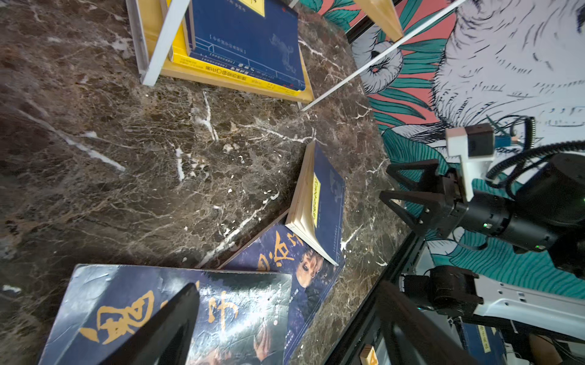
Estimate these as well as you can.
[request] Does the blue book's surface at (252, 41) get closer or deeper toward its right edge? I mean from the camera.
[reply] deeper
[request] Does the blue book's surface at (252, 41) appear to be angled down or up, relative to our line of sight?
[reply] up
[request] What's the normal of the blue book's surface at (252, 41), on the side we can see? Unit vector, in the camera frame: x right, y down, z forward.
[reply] (0.71, -0.10, -0.70)
